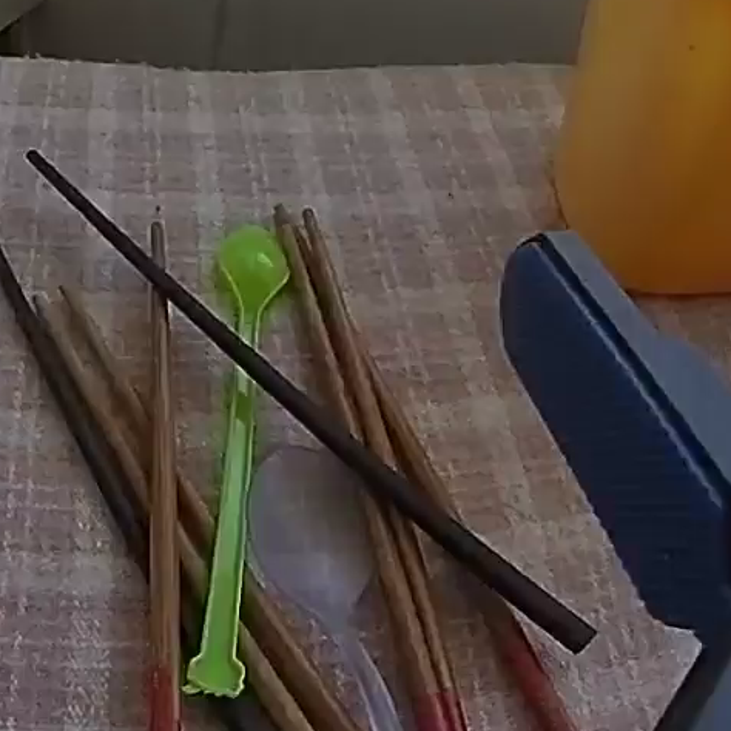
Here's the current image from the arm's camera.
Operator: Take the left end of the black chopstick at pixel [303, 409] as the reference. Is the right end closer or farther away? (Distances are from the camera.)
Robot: Closer.
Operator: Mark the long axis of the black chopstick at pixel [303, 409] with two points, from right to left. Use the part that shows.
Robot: [587, 644] and [28, 151]
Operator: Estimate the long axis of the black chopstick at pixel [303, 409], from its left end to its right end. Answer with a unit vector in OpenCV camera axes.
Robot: (0.73, 0.62, -0.29)
